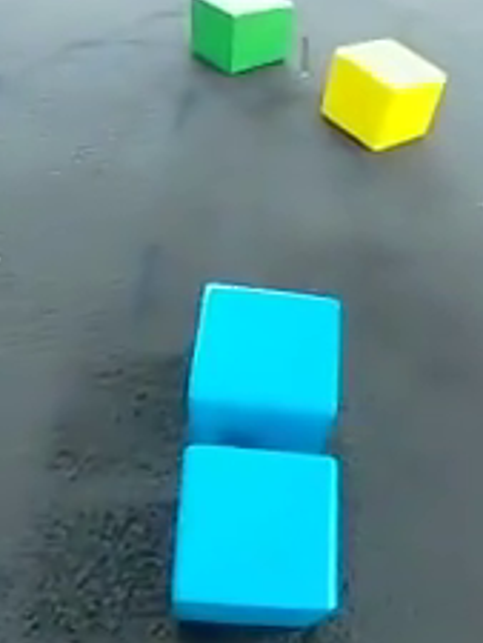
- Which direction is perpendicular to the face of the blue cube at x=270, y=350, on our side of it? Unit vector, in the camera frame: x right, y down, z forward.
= [0.08, -0.55, -0.83]
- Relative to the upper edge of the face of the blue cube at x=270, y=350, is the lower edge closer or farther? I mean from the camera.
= closer
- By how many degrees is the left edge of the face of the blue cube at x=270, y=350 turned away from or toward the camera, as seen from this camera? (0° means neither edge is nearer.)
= 8° toward
